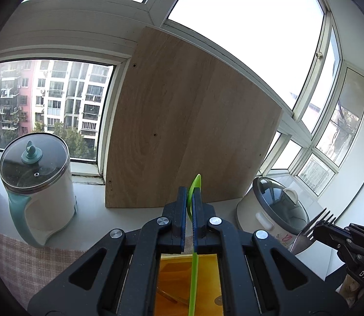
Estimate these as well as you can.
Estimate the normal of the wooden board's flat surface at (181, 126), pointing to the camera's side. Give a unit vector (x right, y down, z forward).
[0.42, 0.46, -0.78]

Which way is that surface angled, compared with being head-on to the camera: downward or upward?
Downward

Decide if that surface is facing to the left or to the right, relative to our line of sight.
To the right

